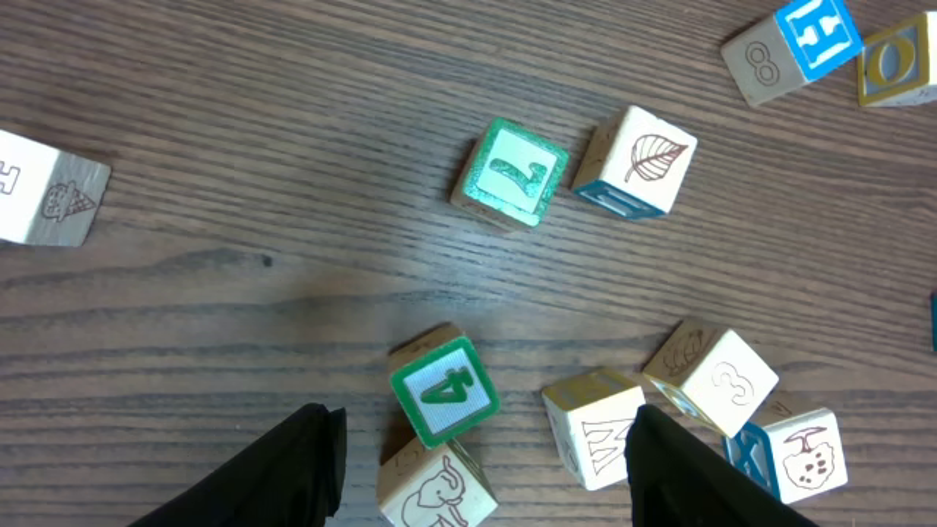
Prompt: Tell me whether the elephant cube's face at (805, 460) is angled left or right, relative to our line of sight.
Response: right

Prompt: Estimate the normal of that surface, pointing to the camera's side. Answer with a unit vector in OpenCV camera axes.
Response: [0.21, 0.03, -0.98]

